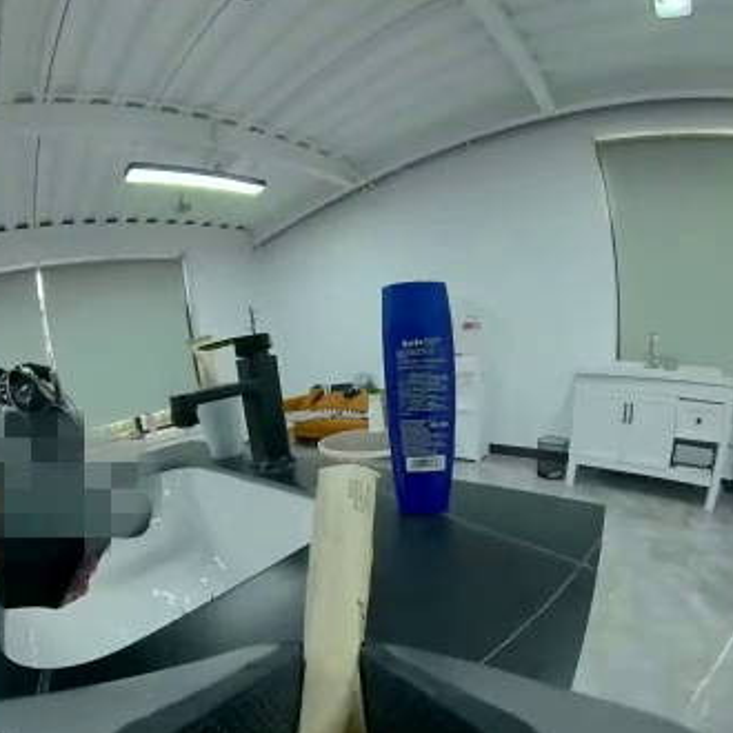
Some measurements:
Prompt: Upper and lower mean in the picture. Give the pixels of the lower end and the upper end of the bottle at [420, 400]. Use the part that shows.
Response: [424, 514] and [411, 281]

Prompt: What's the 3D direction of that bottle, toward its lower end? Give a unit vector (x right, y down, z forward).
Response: (0.09, 0.99, -0.04)

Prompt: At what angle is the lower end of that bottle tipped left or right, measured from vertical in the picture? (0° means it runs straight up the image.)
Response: Right by 3 degrees.

